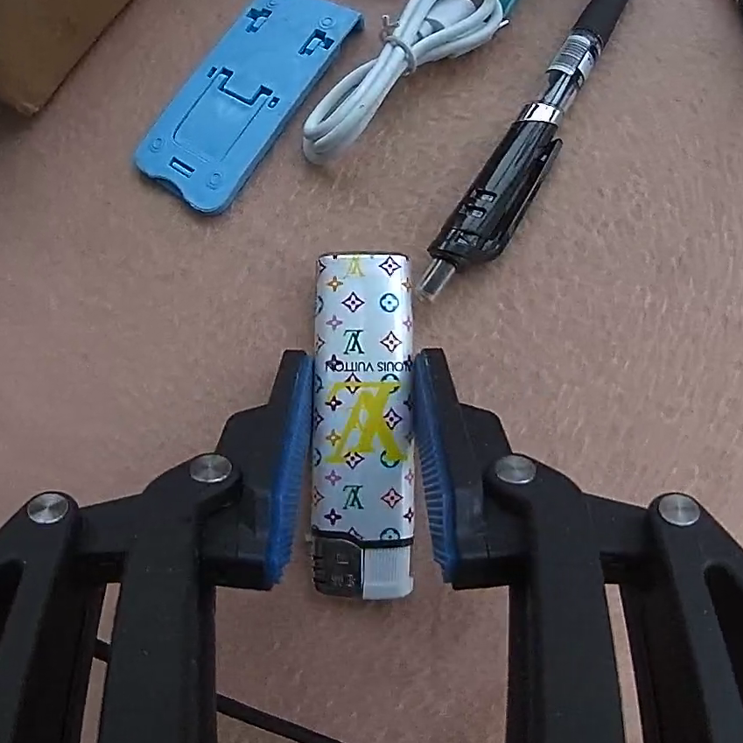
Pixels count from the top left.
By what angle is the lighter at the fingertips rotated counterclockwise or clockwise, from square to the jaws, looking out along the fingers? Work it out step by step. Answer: Ends: upper (364, 253); lower (360, 600)
Axis, lower to upper (right, down, forward): (0.01, -0.99, 0.11)
Fingers: (-0.02, -0.50, 0.86)
Result: Clockwise by 1°
